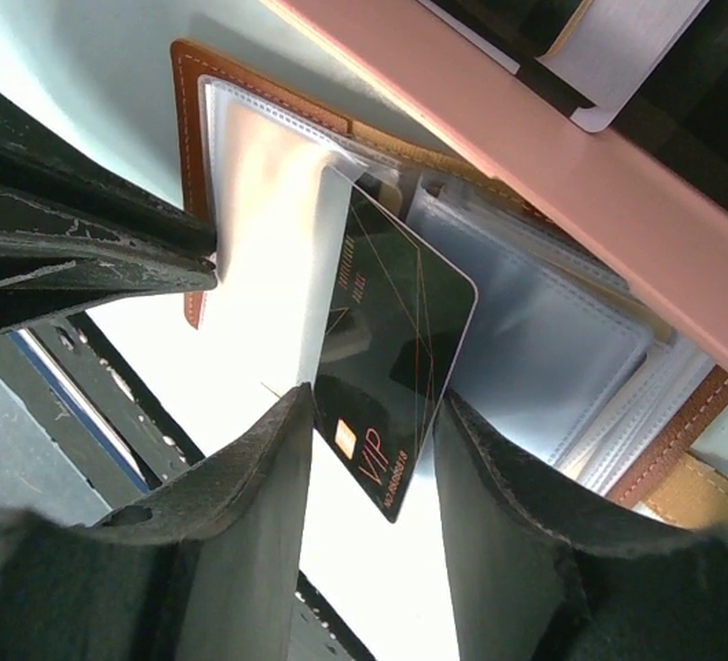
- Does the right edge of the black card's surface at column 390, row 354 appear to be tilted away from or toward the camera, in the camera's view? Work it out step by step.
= Normal (right, down, forward): x=-0.74, y=0.27, z=-0.61
Result: Toward
